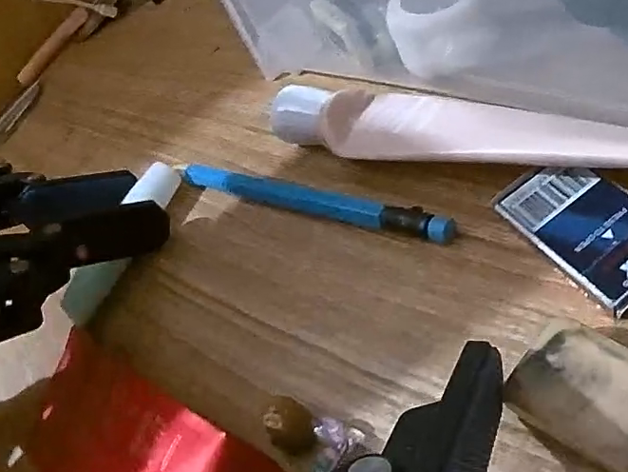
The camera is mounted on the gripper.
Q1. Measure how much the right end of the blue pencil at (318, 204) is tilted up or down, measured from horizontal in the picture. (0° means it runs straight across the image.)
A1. 13 degrees down

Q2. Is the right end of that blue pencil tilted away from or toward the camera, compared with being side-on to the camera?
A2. Toward the camera

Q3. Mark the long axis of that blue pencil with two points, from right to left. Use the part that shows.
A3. (456, 234) and (182, 172)

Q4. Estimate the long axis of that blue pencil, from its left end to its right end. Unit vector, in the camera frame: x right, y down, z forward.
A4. (0.72, 0.18, -0.67)

